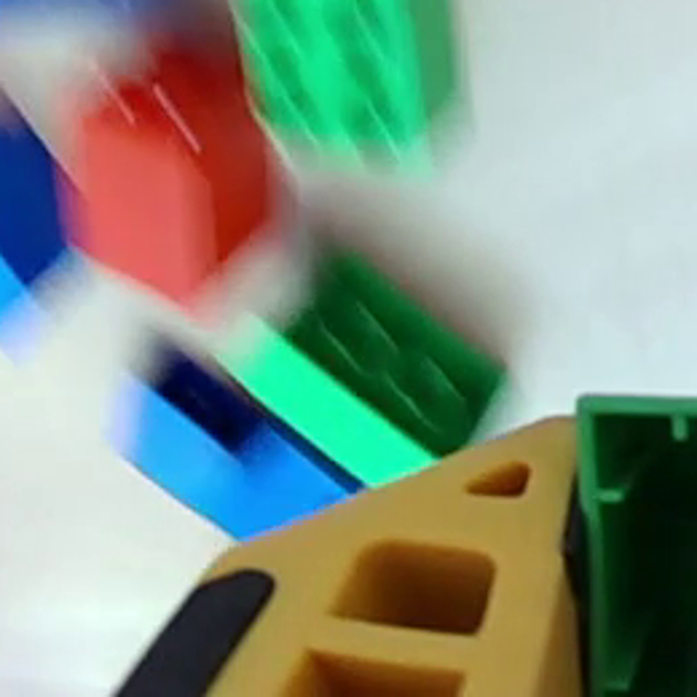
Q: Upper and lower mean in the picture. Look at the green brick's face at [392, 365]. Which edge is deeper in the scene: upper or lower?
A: The upper edge
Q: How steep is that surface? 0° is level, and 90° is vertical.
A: 89°
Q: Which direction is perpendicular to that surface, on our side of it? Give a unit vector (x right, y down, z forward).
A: (0.42, -0.53, -0.73)
